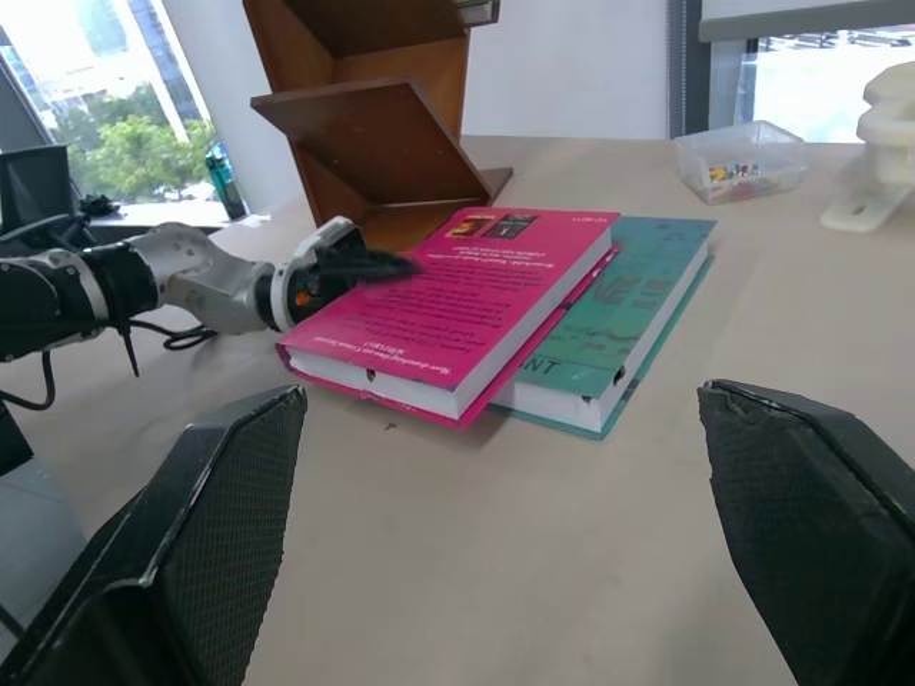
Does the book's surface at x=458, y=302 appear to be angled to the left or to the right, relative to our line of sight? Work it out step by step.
Normal (right, down, forward): x=-0.21, y=-0.80, z=-0.56
Result: to the left
